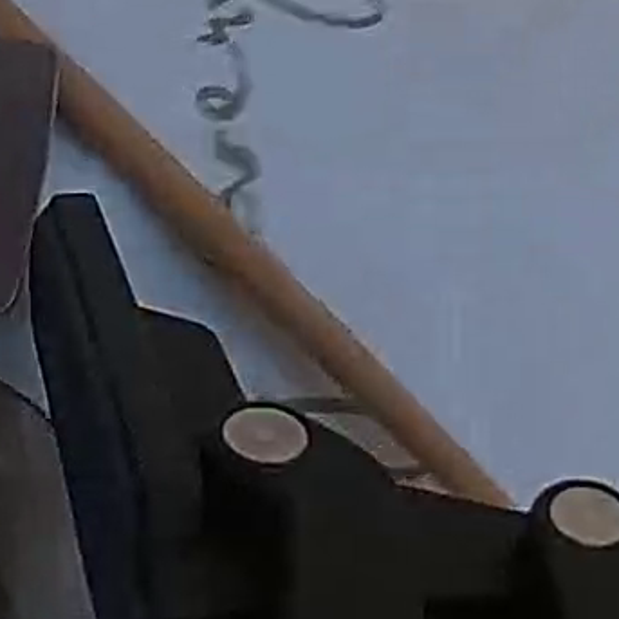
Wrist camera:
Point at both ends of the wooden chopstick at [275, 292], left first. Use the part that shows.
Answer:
[47, 69] and [499, 513]
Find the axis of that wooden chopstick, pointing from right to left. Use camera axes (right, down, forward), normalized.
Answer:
x=-0.72, y=-0.70, z=0.00
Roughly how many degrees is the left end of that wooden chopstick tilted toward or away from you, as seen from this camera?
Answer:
away by 2 deg
